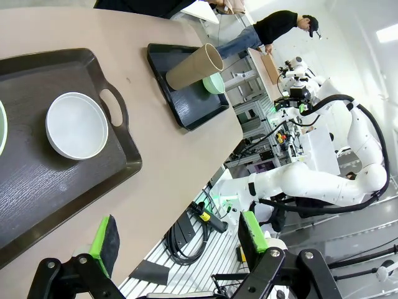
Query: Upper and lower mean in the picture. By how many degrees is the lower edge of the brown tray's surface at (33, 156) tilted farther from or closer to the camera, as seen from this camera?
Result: closer by 15 degrees
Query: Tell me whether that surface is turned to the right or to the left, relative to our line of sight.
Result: right
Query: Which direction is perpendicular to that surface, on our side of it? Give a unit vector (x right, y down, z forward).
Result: (0.80, -0.28, -0.54)
